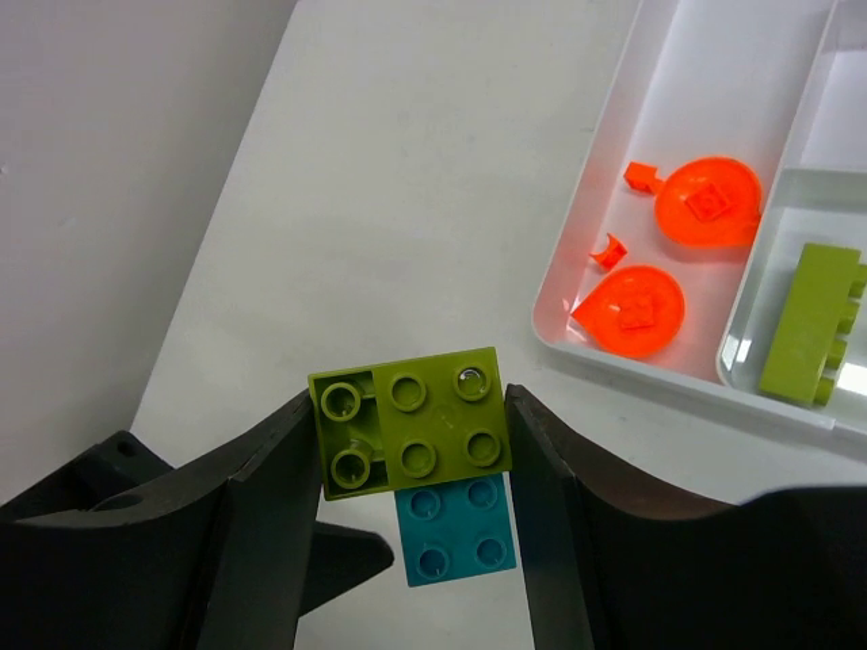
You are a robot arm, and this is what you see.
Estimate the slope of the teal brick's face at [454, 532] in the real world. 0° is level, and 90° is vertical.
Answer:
36 degrees
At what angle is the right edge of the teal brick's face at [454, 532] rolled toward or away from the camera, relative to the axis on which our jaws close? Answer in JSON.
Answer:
{"direction": "toward", "degrees": 2}
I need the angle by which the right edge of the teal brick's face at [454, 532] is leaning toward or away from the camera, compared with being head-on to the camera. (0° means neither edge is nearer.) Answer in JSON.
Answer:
{"direction": "toward", "degrees": 1}
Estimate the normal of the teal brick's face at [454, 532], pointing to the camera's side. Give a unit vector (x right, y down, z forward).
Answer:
(-0.05, 0.00, -1.00)
